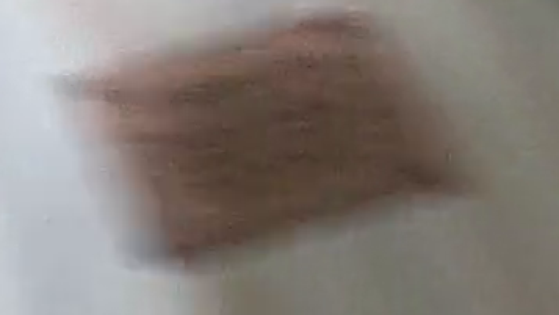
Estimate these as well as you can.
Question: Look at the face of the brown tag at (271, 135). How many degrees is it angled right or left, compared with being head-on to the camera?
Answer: 10 degrees right.

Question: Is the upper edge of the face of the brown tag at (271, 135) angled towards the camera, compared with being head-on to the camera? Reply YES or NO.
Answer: NO

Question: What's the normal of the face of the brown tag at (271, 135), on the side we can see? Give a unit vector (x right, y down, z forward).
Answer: [0.15, -0.55, -0.82]

